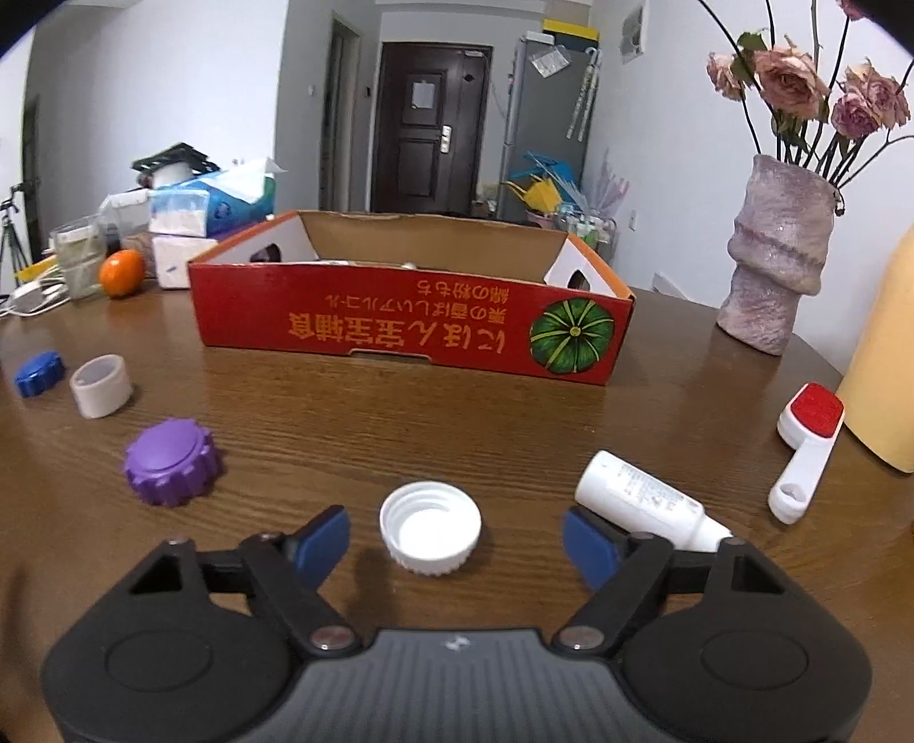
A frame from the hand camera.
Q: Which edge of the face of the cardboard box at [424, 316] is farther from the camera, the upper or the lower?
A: the lower edge
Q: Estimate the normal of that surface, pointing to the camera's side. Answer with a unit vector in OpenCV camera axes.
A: x=-0.05, y=0.54, z=-0.84
